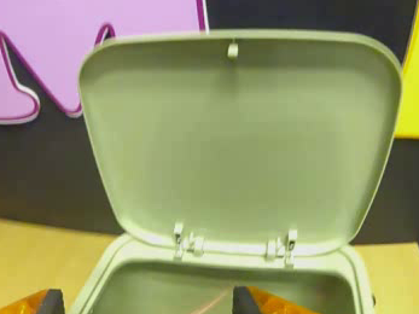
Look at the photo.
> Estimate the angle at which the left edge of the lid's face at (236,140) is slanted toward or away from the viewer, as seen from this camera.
Away from the viewer by 8 deg.
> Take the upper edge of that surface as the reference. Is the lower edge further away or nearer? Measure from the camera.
Further away.
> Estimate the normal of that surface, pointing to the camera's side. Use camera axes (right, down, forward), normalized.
[-0.17, 0.60, -0.78]
